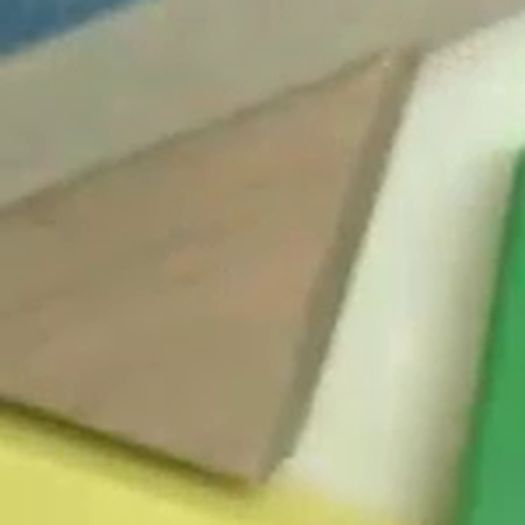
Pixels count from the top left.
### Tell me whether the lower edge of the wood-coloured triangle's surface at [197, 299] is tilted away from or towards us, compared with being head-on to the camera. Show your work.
Normal (right, down, forward): [-0.41, 0.24, -0.88]
Result: away

